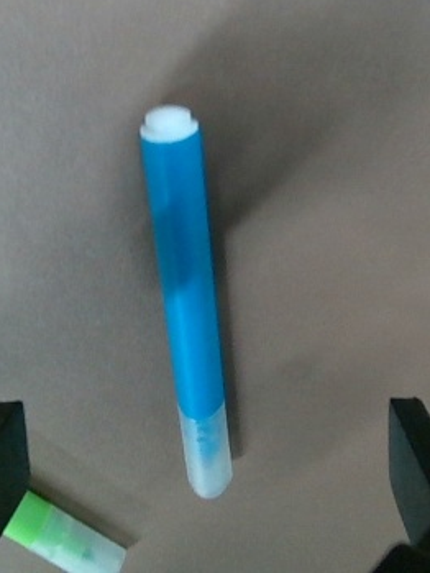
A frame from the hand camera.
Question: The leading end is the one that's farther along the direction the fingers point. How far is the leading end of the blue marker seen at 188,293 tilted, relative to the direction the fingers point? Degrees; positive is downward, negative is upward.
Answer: 70

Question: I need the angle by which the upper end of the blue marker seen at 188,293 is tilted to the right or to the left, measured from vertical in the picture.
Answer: 7 degrees to the left

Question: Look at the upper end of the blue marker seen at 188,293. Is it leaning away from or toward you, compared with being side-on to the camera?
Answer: toward me

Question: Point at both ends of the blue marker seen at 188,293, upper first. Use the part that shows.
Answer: 164,106 and 215,497

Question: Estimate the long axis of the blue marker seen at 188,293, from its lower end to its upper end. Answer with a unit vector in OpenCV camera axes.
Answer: x=-0.09, y=-0.81, z=-0.58

